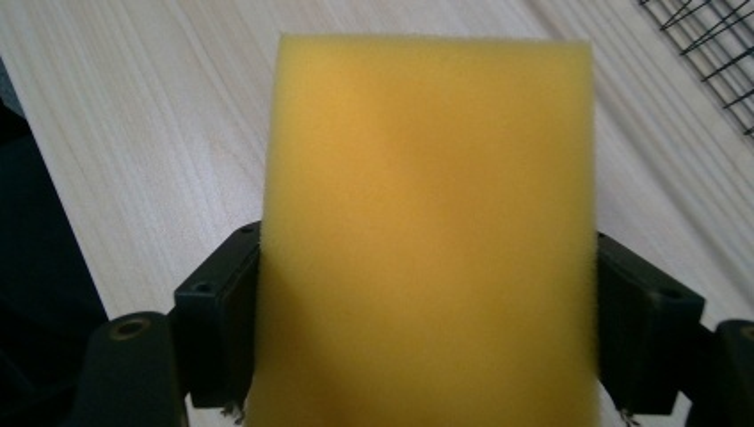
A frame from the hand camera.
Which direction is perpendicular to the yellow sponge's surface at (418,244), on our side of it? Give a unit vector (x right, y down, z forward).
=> (-0.05, -0.04, -1.00)
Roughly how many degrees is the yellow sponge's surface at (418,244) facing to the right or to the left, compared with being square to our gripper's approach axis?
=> Left by 3 degrees.
